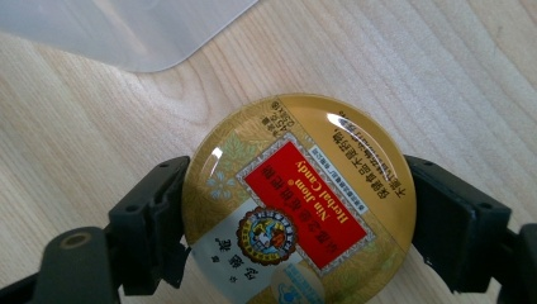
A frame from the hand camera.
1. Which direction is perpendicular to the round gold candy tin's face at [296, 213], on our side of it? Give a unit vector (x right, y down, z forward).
(-0.02, 0.07, -1.00)
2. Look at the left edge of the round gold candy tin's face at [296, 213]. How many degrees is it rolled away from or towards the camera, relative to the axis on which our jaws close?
2 degrees away from the camera
